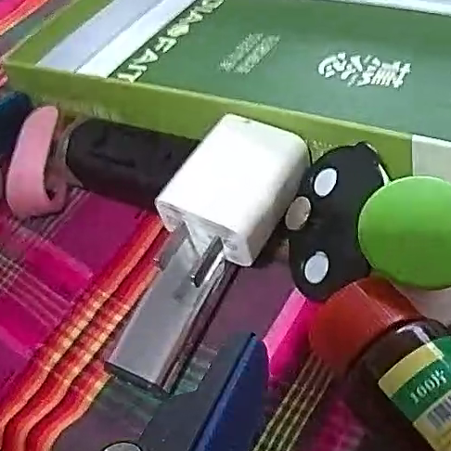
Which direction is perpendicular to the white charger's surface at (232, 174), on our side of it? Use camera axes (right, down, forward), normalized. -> (-0.21, -0.59, -0.78)
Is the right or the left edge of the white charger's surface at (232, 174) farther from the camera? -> Left
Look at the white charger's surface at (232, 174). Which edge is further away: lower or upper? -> Upper
